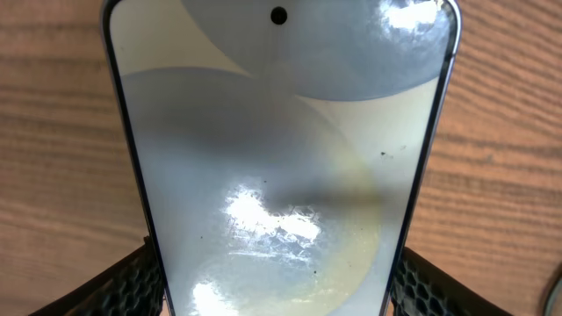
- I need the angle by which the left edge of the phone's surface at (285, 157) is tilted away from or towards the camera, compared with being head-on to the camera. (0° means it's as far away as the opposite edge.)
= 0°
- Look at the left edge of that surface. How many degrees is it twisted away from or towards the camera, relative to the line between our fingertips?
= 1° away
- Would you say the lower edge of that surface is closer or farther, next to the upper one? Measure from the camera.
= farther
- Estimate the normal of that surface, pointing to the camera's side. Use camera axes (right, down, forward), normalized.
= x=-0.02, y=0.43, z=-0.90
